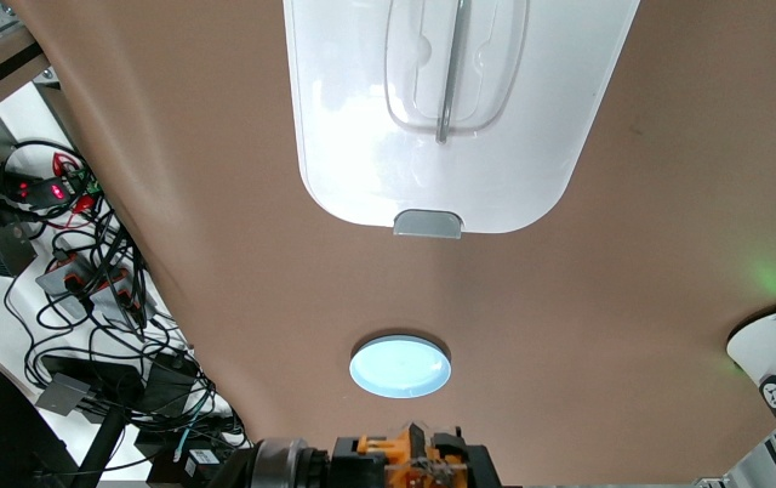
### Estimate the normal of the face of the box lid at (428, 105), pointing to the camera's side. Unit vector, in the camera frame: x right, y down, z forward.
[-0.05, 0.63, -0.78]

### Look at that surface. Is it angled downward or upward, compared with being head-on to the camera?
Downward.

